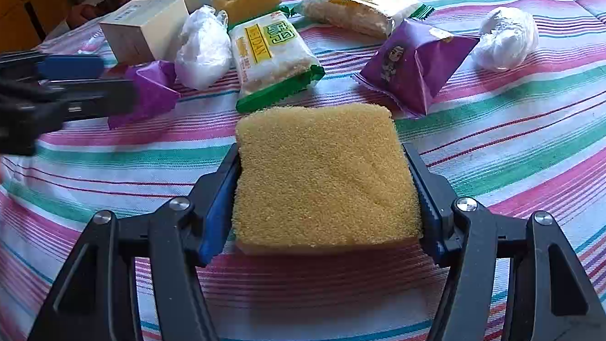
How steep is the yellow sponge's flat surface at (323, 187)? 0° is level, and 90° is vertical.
10°.

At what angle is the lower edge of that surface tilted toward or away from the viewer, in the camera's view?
Toward by 23°.

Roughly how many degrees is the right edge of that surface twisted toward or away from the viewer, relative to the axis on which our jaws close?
0°.

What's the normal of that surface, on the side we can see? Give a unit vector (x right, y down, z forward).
(-0.05, -0.44, -0.90)

